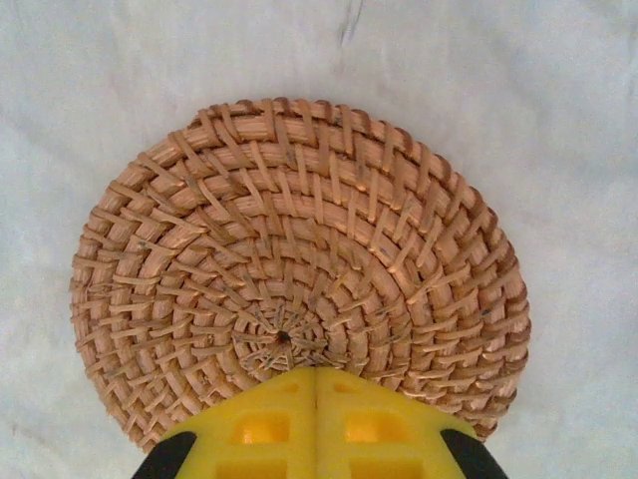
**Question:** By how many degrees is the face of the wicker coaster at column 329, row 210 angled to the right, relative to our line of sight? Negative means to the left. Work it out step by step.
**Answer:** Normal (right, down, forward): x=-0.06, y=0.27, z=-0.96
Result: -2

